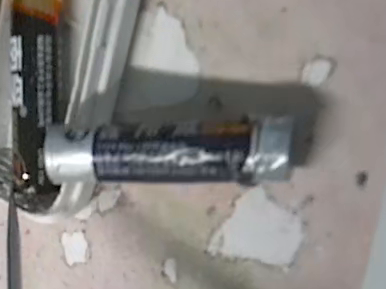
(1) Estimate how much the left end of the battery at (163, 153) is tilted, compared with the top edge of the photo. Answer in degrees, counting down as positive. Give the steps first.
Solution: Ends: left (43, 159); right (292, 148)
Result: 2
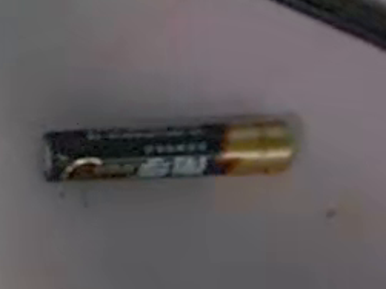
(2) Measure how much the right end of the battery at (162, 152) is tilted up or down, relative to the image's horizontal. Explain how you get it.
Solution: Ends: right (295, 144); left (42, 159)
Result: 3° up
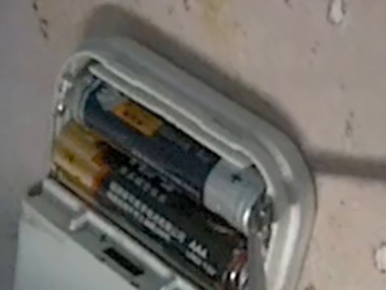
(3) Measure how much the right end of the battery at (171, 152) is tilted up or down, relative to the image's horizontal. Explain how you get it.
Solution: Ends: right (258, 208); left (80, 95)
Result: 32° down
